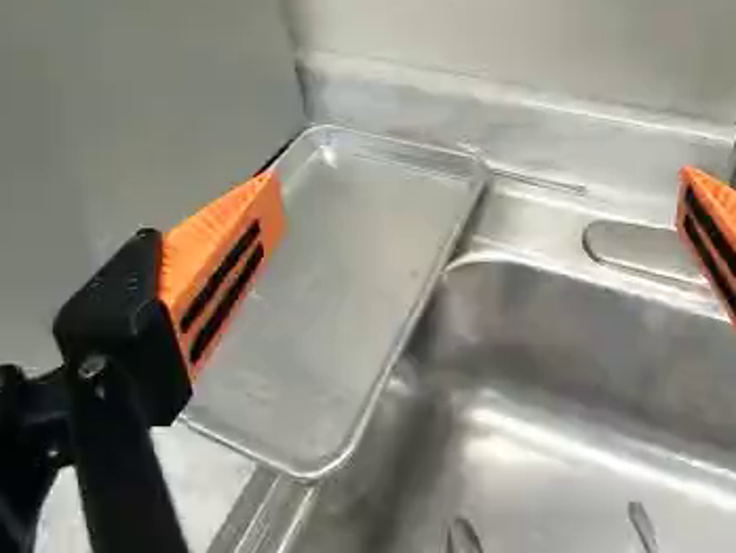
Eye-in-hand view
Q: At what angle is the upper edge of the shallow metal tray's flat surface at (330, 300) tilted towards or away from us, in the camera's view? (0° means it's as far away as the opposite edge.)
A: away by 36 degrees
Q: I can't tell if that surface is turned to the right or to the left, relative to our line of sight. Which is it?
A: left
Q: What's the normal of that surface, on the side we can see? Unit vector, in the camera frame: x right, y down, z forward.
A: x=-0.15, y=-0.60, z=-0.78
